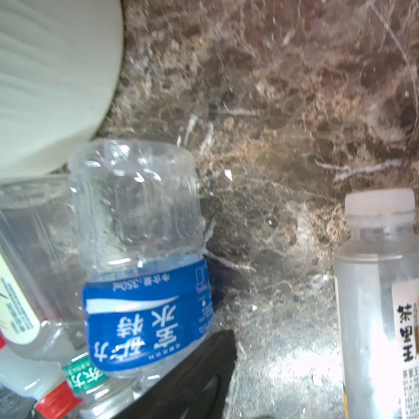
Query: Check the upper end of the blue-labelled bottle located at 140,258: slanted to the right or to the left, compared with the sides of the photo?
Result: To the left.
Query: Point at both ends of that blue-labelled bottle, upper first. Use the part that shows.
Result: 122,139 and 159,382
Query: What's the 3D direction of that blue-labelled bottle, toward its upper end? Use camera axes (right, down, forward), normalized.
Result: (-0.16, -0.98, 0.11)
